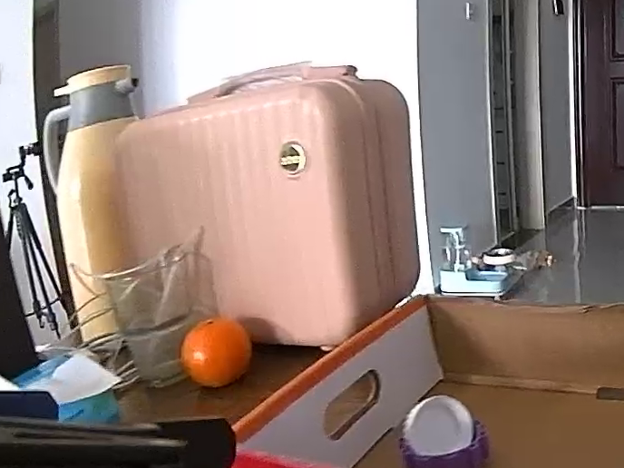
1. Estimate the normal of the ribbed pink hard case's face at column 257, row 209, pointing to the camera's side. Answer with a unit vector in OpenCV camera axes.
x=-0.54, y=0.25, z=-0.80
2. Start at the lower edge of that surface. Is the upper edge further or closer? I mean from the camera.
closer
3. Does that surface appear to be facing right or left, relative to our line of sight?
left
